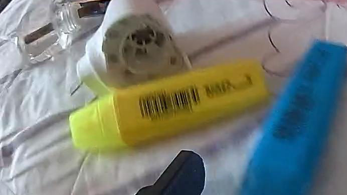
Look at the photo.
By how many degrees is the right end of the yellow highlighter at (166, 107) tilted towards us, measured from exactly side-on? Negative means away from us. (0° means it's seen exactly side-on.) 11
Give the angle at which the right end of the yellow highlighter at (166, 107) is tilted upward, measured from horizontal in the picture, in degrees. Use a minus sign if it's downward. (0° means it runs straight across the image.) 18
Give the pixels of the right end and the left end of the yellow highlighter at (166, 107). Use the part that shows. (264, 76) and (72, 138)
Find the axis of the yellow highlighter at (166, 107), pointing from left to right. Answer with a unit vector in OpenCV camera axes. [0.94, -0.30, -0.14]
